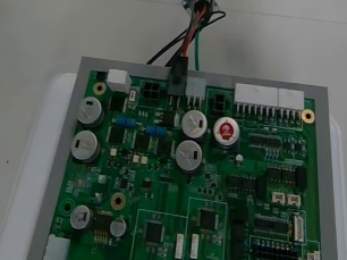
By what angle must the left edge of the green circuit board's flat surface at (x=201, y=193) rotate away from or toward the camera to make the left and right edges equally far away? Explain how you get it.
Normal (right, down, forward): x=-0.07, y=-0.18, z=-0.98
Result: turn it 1 degree toward the camera

